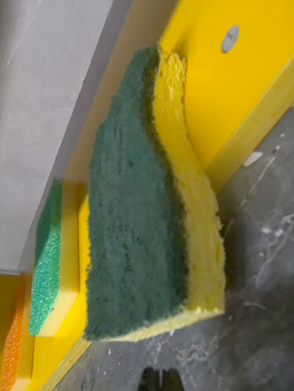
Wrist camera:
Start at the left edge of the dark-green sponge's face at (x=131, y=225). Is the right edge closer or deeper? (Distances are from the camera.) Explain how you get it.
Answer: Normal (right, down, forward): [-0.86, -0.22, -0.47]
Result: closer
